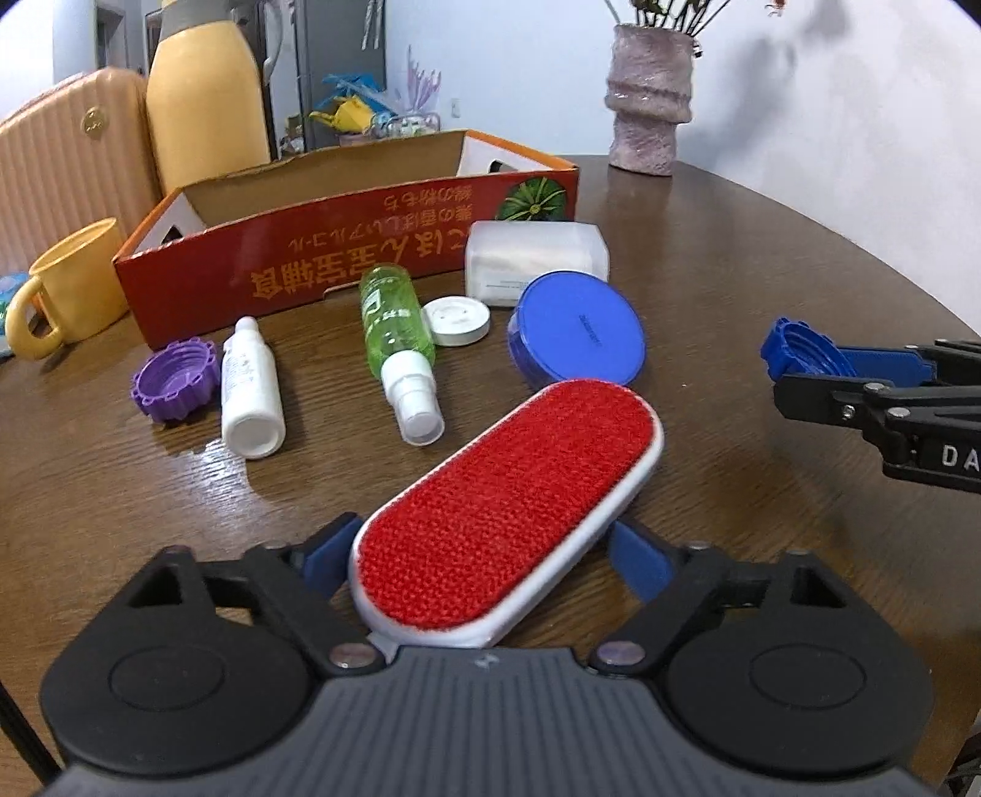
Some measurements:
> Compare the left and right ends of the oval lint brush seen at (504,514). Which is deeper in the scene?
The right end
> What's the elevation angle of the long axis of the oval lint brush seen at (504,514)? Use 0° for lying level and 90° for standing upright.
1 degree
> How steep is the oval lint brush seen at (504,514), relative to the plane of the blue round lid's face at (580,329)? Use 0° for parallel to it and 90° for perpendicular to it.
8 degrees
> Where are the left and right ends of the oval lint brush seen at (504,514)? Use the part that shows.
(368,632) and (634,389)
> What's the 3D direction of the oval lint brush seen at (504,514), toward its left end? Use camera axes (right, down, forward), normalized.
x=-0.68, y=0.49, z=-0.54
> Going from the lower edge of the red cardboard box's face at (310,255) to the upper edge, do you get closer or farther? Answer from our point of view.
Closer
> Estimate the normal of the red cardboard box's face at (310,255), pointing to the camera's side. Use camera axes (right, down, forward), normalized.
x=0.41, y=0.64, z=-0.65
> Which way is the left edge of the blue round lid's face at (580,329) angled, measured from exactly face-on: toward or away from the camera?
Toward the camera
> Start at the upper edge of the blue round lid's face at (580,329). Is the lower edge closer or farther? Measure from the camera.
Closer
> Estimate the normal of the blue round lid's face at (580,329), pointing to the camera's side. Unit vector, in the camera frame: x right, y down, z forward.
x=0.23, y=-0.40, z=-0.89
